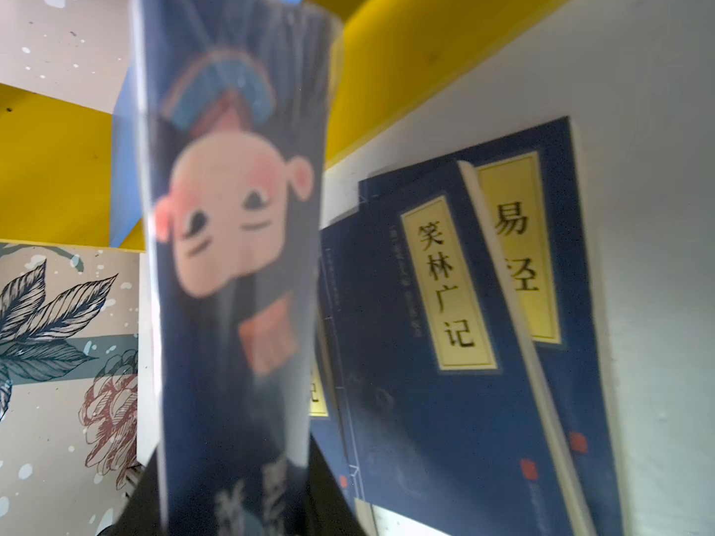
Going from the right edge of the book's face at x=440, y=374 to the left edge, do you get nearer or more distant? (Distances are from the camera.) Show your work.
Normal (right, down, forward): x=-0.70, y=-0.02, z=-0.72
Result: More distant
